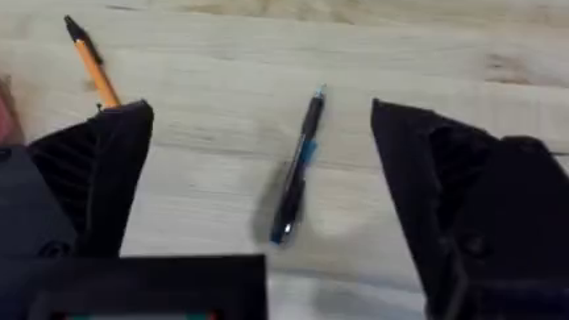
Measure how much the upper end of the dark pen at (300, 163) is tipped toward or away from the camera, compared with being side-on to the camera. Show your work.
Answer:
Ends: upper (321, 85); lower (279, 244)
Axis, lower to upper (right, down, forward): x=0.27, y=-0.96, z=0.09
Result: 5 degrees away.
